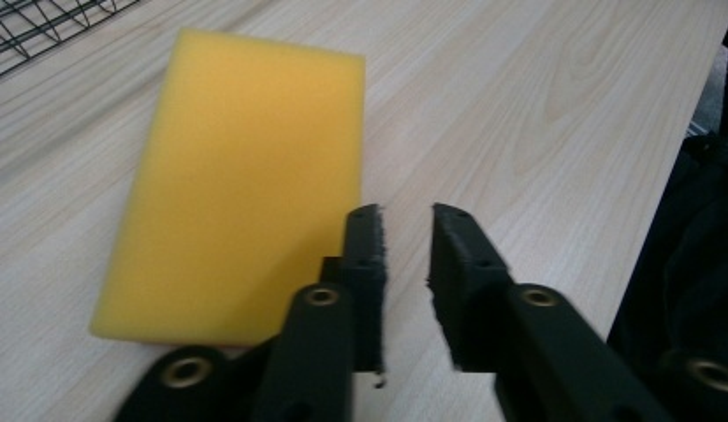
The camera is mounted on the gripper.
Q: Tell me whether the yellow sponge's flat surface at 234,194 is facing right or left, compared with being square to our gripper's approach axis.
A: Right
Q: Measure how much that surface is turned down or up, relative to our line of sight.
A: 23 degrees up
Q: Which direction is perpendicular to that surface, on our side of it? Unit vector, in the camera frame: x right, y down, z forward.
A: [0.17, -0.34, -0.92]
